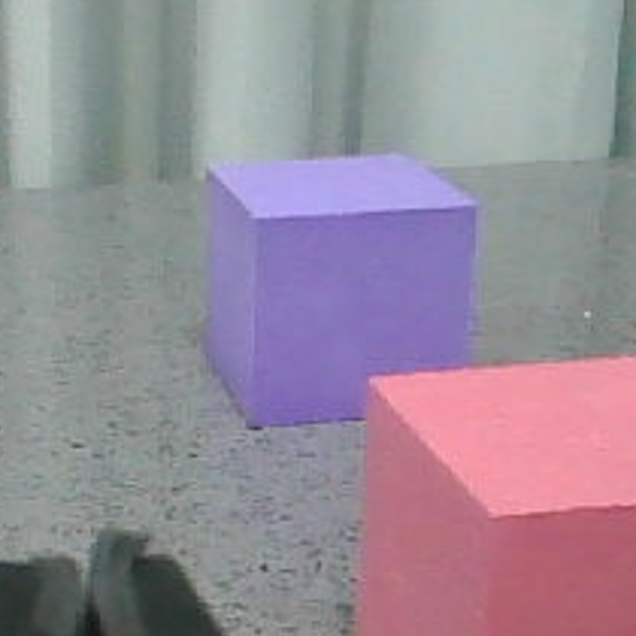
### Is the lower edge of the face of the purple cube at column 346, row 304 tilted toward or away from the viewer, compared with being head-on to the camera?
away from the viewer

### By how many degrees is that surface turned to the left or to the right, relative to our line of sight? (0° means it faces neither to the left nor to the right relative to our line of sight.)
17° to the right

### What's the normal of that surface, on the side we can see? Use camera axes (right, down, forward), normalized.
x=0.27, y=0.34, z=-0.90

